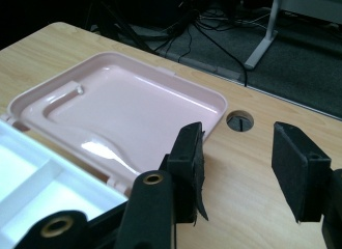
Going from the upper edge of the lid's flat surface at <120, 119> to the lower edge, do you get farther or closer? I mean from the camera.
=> closer
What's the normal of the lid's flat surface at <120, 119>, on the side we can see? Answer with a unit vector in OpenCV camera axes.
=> x=-0.06, y=-0.62, z=-0.78
